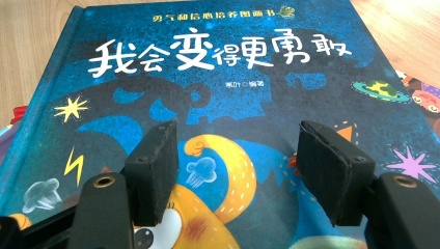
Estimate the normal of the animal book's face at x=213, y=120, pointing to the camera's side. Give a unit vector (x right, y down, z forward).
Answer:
(-0.01, -0.51, -0.86)
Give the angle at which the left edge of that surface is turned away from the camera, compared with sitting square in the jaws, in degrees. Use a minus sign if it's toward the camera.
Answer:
1
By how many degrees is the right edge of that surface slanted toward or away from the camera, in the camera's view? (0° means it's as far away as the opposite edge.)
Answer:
2 degrees toward
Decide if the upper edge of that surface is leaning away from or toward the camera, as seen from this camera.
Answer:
Away
